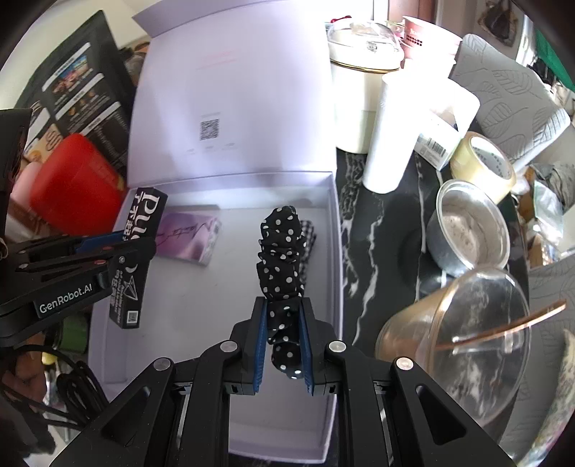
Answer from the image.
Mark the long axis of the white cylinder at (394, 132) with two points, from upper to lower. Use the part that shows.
(404, 71) and (378, 193)

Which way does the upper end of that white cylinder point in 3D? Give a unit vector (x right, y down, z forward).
(-0.15, -0.46, -0.88)

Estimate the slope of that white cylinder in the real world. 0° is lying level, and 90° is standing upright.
86 degrees

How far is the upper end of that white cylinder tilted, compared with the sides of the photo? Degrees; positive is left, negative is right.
-12

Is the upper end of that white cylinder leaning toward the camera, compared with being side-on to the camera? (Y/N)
Y

